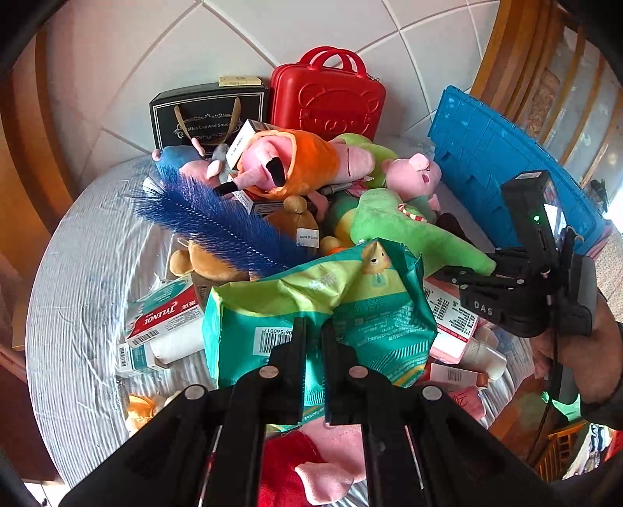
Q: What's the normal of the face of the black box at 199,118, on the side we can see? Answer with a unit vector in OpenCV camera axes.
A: (0.29, 0.76, -0.58)
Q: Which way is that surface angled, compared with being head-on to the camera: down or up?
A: down
